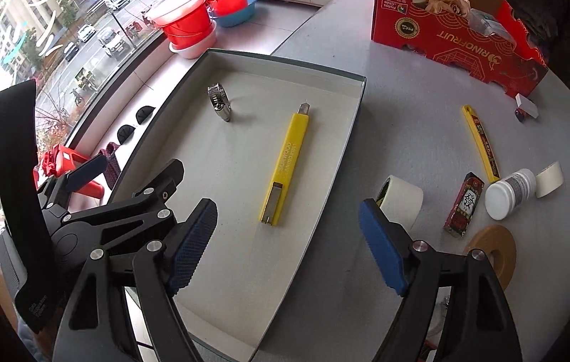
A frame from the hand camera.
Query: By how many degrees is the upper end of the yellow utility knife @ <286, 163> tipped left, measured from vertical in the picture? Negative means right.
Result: -18
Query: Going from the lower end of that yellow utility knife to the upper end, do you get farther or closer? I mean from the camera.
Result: Farther.
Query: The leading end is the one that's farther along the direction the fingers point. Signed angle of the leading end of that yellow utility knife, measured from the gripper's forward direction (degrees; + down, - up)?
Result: -53
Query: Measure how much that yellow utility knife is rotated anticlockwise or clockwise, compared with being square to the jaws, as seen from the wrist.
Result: Clockwise by 21°.
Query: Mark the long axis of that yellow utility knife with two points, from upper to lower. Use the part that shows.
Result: <305, 102> and <267, 224>
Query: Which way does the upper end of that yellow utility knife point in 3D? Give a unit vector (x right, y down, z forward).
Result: (0.29, -0.93, 0.21)
